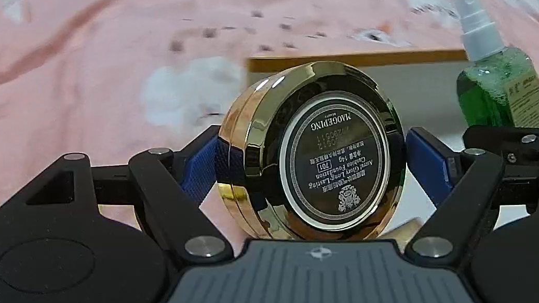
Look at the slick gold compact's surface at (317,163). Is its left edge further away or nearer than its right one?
Nearer
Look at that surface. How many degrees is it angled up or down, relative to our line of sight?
Down by 2 degrees
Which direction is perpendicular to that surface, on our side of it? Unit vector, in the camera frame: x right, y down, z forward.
(0.36, 0.01, -0.93)
